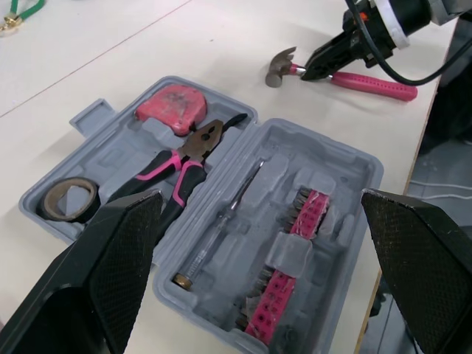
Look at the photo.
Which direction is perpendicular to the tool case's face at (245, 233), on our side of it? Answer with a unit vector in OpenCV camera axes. (0.02, -0.54, -0.84)
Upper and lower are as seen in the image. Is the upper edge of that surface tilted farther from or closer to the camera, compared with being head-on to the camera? Farther.
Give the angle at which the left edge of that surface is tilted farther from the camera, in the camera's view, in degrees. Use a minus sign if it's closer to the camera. -3
